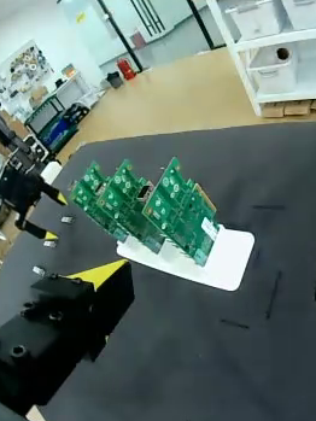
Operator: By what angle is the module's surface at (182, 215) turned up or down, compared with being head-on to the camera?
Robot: down by 8 degrees
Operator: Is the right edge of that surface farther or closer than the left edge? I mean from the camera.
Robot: farther
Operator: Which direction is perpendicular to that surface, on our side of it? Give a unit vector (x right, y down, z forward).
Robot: [0.69, 0.09, -0.71]
